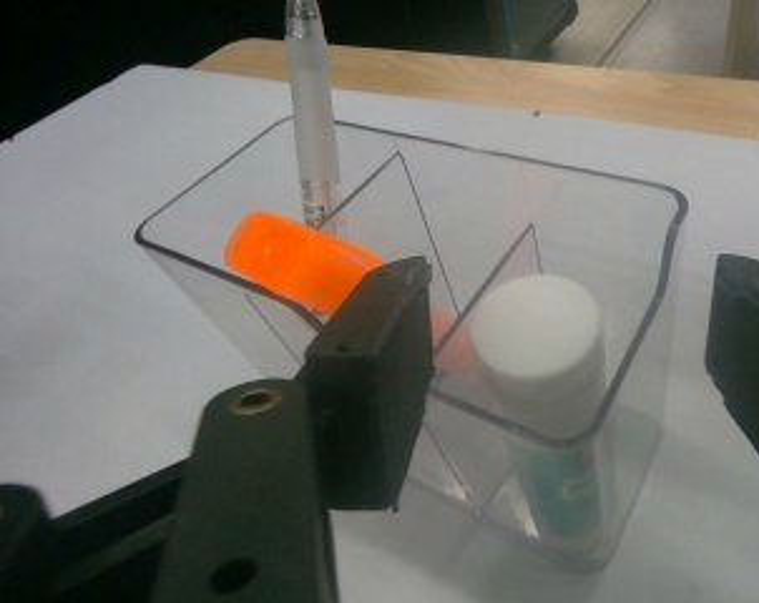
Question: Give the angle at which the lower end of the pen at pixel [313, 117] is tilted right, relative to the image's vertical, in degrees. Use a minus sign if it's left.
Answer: 6

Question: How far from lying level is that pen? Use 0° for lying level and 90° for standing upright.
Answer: 64°.

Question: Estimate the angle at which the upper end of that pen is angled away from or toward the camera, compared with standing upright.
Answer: Away from the camera by 17°.

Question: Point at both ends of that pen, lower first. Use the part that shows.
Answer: [324, 222] and [302, 0]

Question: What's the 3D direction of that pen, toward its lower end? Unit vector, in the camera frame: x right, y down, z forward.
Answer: (0.05, 0.90, 0.42)

